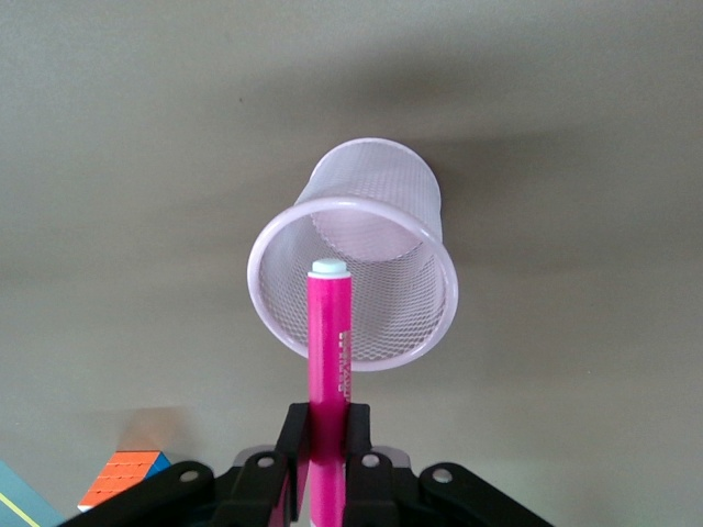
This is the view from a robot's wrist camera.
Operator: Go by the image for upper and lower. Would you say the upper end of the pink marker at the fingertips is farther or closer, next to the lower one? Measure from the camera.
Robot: Closer.
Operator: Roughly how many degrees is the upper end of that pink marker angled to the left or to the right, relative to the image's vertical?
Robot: To the right by 1°.
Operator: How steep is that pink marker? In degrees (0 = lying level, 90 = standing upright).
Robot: 24°.
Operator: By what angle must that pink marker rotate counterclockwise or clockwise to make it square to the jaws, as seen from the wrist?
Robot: Turn it counterclockwise by 3°.
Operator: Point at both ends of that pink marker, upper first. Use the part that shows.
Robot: 330,259 and 324,526
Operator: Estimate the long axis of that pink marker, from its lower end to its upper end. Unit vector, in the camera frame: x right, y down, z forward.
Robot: x=0.03, y=-0.99, z=-0.15
